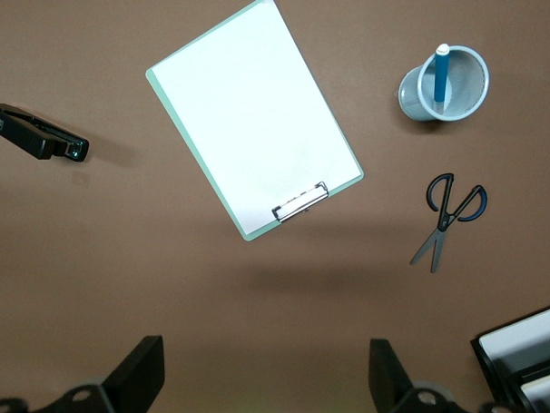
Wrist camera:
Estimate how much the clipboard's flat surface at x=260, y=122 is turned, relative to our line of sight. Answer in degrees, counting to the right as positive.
-7
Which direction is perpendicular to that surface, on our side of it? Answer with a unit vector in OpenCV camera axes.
x=-0.08, y=0.15, z=-0.99
